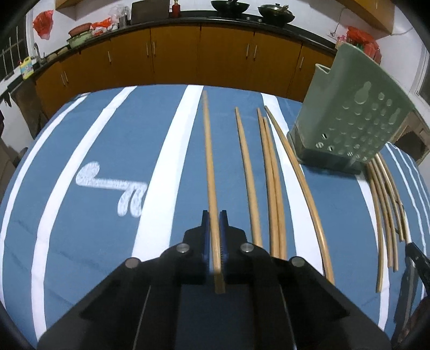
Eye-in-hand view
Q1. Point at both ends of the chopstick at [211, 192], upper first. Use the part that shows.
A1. [204, 90] and [219, 293]

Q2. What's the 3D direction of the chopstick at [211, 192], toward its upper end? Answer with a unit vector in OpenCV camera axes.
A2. [-0.07, -0.79, 0.61]

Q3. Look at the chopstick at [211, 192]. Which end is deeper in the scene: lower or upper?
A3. The upper end

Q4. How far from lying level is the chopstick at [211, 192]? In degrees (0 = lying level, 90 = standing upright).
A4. 3°

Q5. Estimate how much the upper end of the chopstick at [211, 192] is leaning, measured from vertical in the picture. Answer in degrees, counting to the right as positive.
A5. -4

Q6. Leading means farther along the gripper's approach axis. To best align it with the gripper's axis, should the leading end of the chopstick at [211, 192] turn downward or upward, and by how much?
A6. Turn it 37° downward

